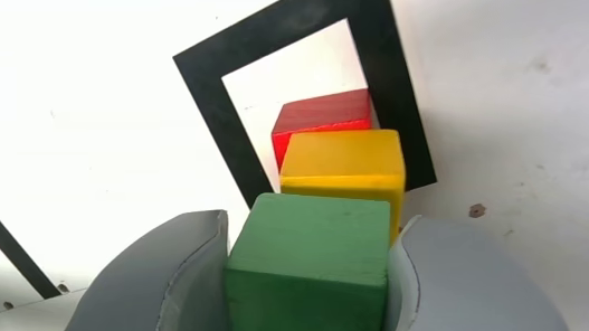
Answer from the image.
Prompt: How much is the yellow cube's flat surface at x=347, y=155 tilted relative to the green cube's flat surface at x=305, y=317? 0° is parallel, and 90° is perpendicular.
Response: 81 degrees

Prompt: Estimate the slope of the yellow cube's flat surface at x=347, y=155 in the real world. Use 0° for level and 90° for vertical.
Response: 87 degrees

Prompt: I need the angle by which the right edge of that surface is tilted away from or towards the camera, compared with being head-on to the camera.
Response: 5 degrees towards the camera

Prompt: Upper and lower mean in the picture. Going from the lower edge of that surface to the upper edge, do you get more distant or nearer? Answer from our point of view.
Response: More distant

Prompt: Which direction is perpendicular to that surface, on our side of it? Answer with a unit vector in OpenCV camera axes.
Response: [-0.10, -0.89, -0.45]

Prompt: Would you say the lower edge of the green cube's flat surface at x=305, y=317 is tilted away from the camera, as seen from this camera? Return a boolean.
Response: True

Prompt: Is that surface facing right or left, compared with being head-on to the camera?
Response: Left

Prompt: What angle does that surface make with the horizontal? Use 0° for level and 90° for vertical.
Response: 6 degrees

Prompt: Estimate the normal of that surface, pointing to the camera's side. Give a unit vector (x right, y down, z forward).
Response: [-0.15, 0.32, -0.93]

